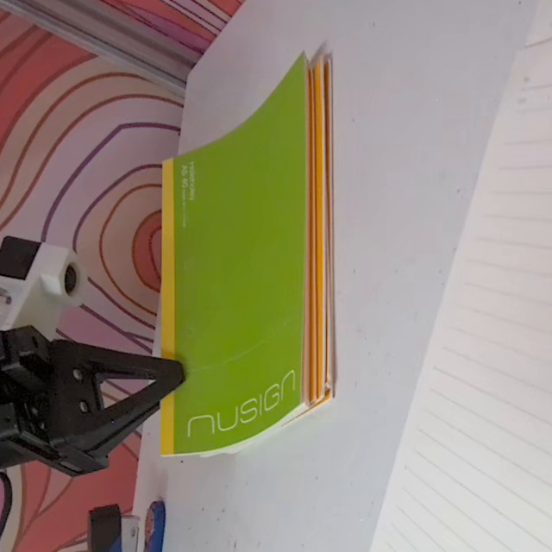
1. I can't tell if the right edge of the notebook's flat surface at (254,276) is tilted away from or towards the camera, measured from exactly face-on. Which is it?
Towards
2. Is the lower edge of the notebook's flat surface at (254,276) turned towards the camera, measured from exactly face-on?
Yes
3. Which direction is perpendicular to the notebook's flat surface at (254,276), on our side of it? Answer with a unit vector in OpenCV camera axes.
x=-0.81, y=-0.34, z=-0.47
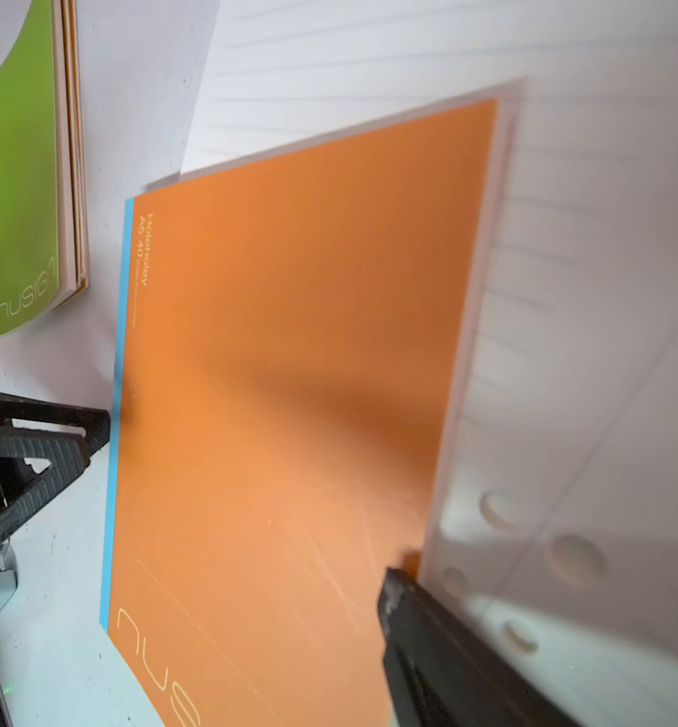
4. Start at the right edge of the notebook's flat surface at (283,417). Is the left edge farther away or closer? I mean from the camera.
Farther away
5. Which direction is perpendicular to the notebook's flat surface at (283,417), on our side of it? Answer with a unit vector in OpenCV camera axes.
x=-0.51, y=0.00, z=-0.86
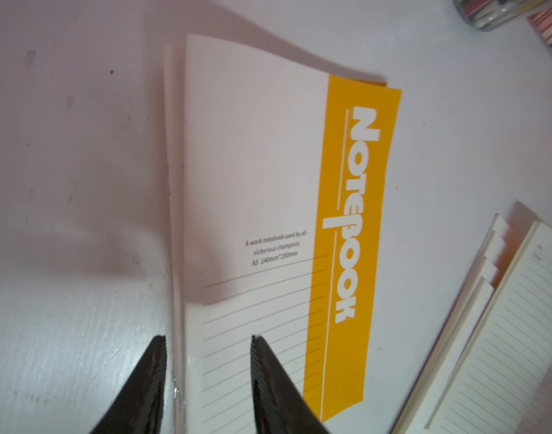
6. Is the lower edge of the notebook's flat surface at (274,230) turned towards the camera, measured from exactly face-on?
No
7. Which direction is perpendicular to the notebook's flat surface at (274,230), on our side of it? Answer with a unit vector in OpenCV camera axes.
x=0.60, y=0.16, z=-0.78
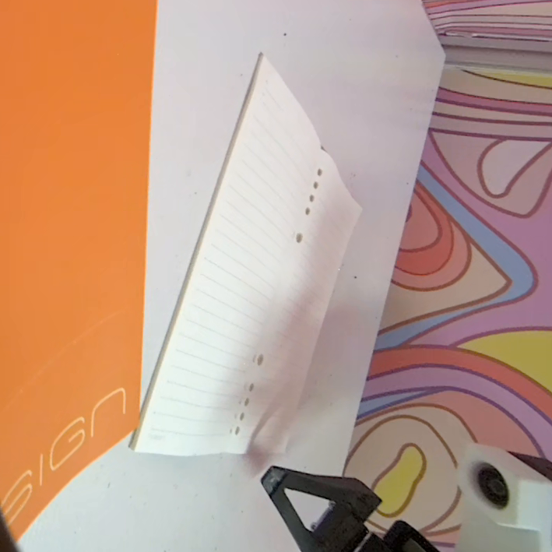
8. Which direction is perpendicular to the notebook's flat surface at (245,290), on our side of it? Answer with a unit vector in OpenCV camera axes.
x=0.92, y=0.31, z=-0.25
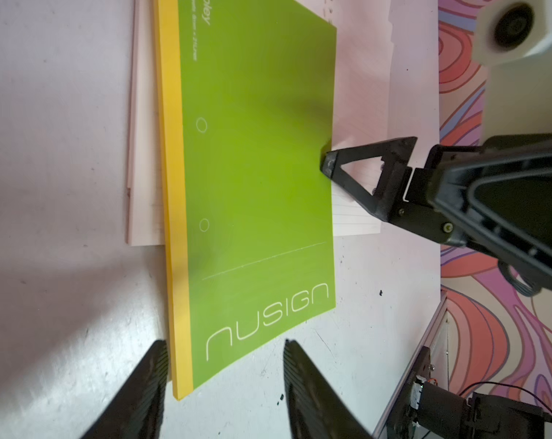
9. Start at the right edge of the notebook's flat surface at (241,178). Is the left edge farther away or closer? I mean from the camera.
Closer
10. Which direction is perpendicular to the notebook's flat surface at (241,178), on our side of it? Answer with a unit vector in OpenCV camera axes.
x=0.77, y=0.07, z=-0.63
